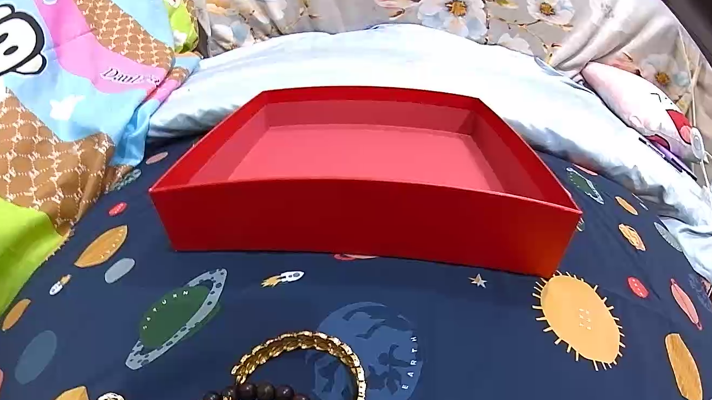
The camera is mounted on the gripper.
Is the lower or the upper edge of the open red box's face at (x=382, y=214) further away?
Lower.
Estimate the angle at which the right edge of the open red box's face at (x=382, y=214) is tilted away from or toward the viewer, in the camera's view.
Toward by 1 deg.
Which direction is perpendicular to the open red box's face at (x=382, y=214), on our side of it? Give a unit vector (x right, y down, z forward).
(-0.07, 0.52, -0.85)
